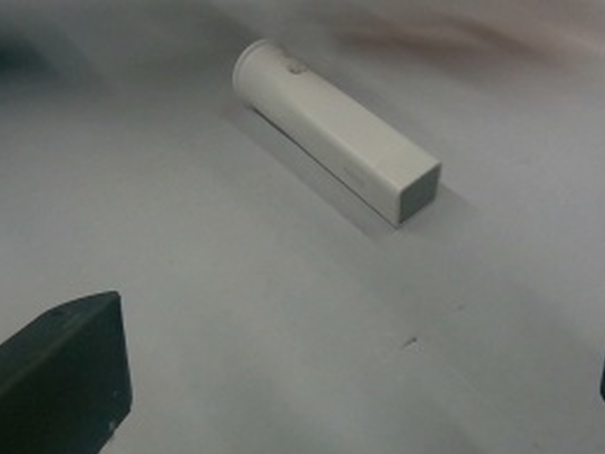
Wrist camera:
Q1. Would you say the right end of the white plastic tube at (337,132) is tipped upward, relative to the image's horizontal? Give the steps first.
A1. Ends: right (429,202); left (240,58)
Result: no

